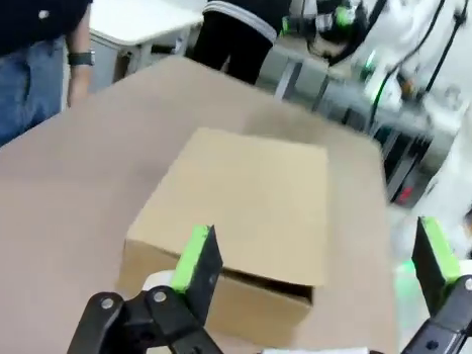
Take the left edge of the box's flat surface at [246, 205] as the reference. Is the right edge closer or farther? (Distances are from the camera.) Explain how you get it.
Normal (right, down, forward): x=0.12, y=-0.81, z=-0.58
Result: Farther.

